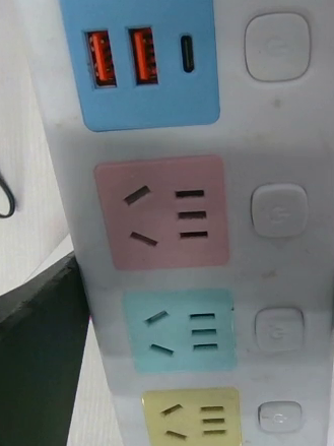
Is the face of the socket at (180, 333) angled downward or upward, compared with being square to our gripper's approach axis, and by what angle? upward by 26°
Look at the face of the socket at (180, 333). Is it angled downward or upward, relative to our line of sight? downward
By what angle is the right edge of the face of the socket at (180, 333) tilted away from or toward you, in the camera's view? toward me by 6°
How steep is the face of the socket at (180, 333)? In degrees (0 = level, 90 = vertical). 16°
